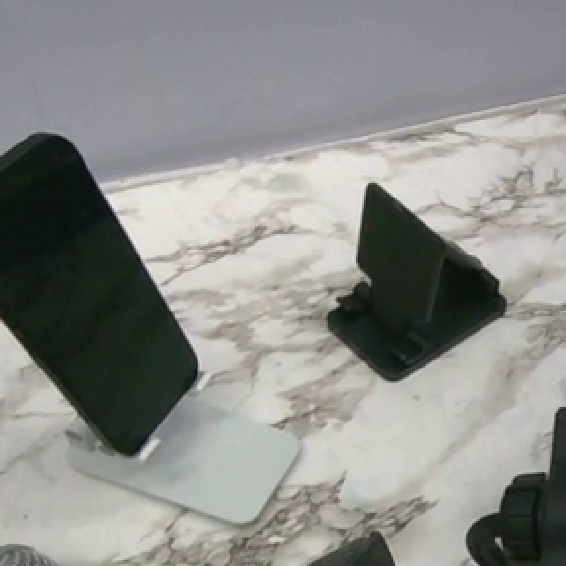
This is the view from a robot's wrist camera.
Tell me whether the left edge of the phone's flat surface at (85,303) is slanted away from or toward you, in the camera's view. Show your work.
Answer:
Normal (right, down, forward): [0.82, 0.13, -0.55]
Result: Toward
